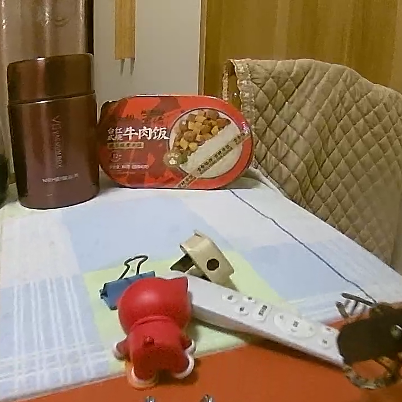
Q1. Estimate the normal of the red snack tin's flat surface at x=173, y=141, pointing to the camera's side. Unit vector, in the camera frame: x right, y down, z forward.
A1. [-0.02, 0.06, -1.00]

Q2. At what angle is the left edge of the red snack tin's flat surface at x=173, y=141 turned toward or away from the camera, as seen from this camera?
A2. 5 degrees away from the camera

